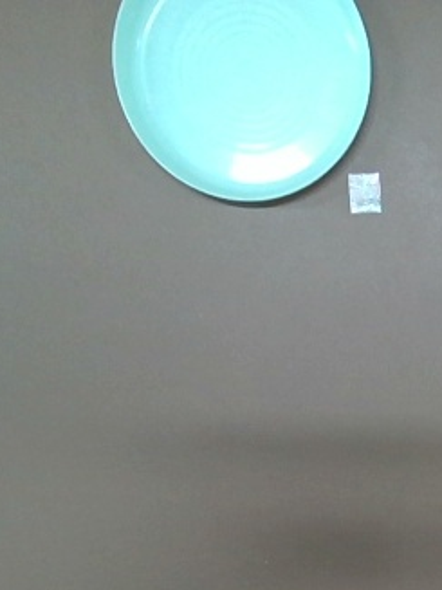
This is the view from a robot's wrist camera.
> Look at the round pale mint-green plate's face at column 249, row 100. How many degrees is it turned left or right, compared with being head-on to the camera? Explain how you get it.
Normal (right, down, forward): [-0.24, 0.02, -0.97]
Result: Left by 11°.
